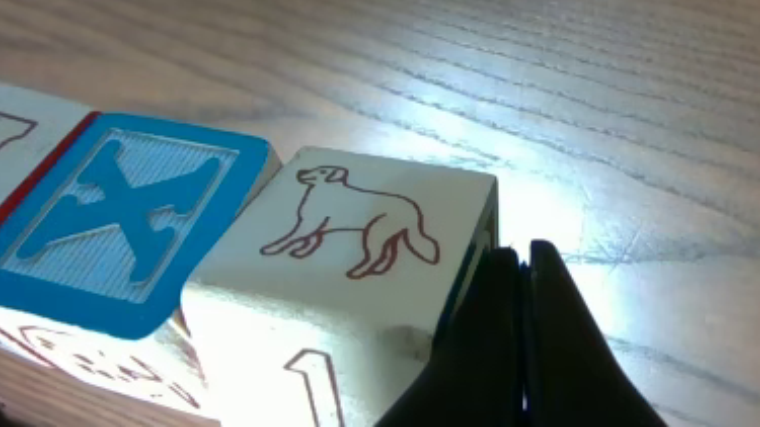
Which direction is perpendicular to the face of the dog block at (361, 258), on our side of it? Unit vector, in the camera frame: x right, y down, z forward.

x=-0.10, y=-0.71, z=-0.69

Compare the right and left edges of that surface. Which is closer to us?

The right edge.

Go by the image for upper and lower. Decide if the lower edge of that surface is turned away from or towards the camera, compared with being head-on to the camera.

Towards the camera.

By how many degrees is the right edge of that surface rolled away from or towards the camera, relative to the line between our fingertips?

0°.

